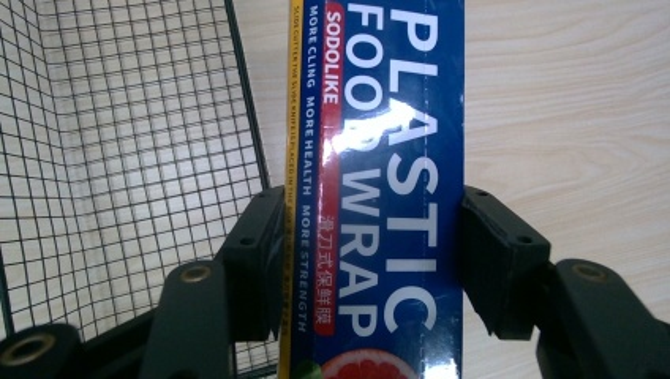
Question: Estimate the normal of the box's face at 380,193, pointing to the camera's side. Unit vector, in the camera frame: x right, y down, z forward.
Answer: (0.17, -0.10, -0.98)

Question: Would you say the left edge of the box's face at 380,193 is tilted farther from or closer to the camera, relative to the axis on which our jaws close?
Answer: Closer

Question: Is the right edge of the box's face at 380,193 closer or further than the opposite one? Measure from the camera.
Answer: Further

